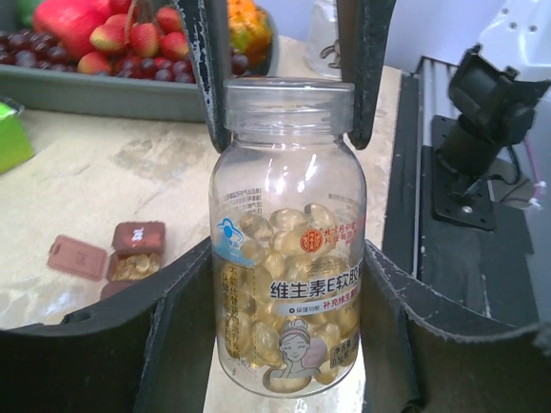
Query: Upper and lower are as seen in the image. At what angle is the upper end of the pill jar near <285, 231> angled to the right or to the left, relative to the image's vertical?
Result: 1° right.
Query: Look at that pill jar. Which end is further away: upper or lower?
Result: Lower.
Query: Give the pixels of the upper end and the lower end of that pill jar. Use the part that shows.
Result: <288, 78> and <281, 397>
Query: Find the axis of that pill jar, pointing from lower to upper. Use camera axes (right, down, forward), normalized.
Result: [0.02, -0.99, -0.14]
